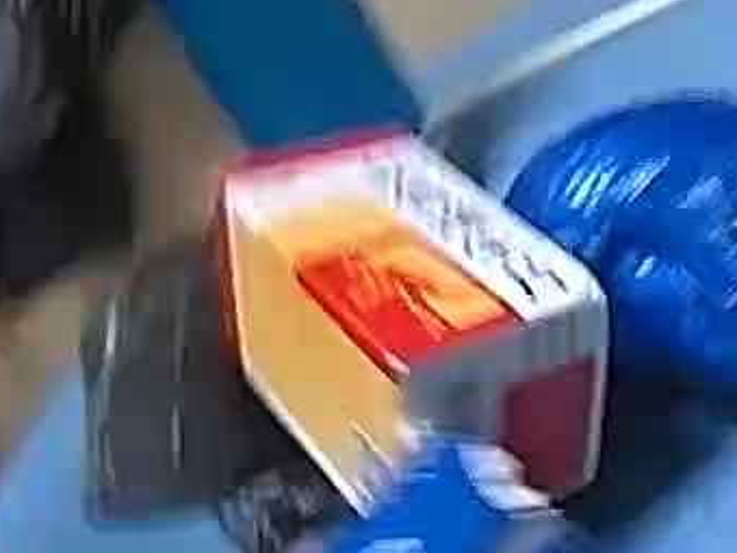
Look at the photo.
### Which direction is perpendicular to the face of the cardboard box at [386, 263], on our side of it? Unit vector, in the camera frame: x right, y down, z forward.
[-0.13, -0.88, -0.45]

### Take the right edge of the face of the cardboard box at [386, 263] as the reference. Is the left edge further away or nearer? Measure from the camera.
Further away.

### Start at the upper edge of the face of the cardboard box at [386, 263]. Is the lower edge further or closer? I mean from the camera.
Closer.

